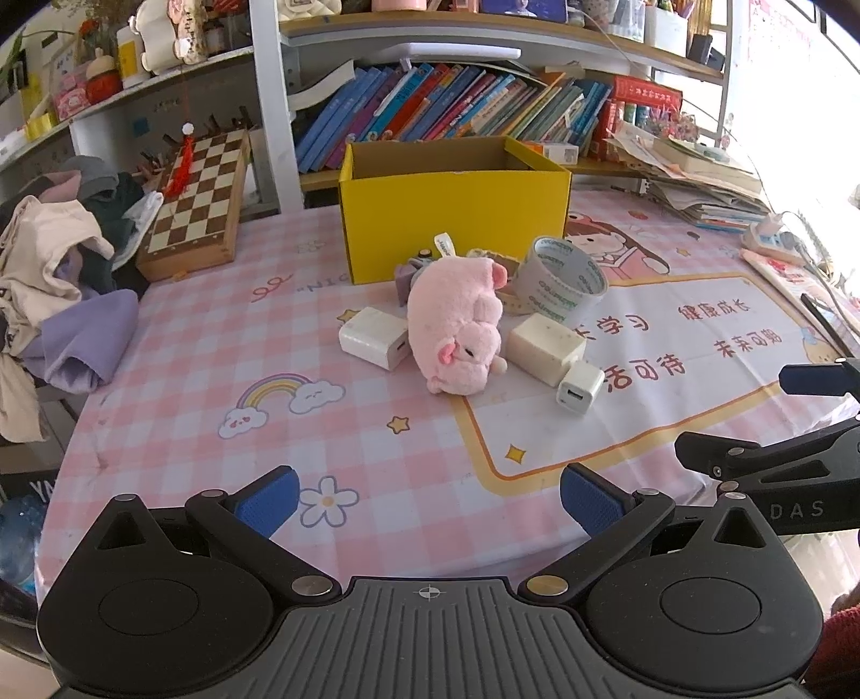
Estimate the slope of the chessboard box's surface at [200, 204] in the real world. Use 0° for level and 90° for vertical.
25 degrees

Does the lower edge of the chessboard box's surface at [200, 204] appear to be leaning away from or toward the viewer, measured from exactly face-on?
toward the viewer

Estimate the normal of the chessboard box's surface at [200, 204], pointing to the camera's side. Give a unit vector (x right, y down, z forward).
(0.07, -0.41, -0.91)

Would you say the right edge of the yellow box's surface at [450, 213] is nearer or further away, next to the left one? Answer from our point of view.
further away

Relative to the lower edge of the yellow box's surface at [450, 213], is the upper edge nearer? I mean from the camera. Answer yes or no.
yes

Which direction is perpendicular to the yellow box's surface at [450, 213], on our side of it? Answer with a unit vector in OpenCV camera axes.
(0.15, 0.64, -0.75)

